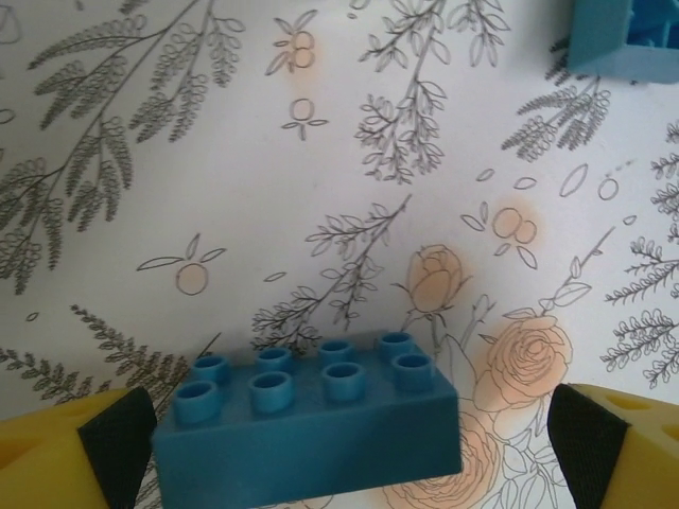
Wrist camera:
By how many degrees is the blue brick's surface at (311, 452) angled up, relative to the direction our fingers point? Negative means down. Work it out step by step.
Normal (right, down, forward): (0.11, 0.12, -0.99)
Fingers: (0.01, -0.43, 0.90)
Result: 19
